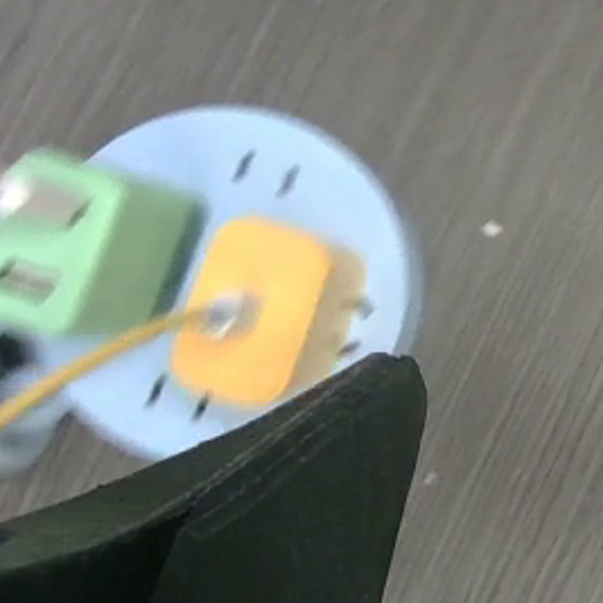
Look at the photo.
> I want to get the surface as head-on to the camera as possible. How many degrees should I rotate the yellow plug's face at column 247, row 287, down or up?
Turn it 3° down.
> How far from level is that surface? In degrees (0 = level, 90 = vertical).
4°.
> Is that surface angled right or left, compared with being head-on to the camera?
Left.
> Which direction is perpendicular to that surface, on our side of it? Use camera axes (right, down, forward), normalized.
x=-0.33, y=-0.04, z=-0.94
